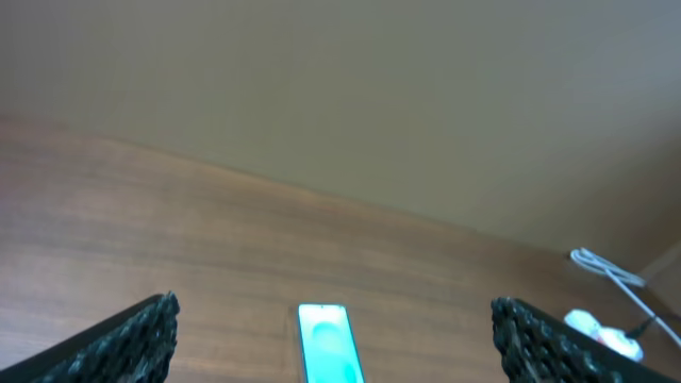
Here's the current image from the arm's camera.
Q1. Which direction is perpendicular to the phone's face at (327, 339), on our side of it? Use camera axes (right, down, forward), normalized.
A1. [0.32, -0.78, -0.54]

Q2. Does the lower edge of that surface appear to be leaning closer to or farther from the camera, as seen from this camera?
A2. closer to the camera

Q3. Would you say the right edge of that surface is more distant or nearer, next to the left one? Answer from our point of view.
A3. more distant

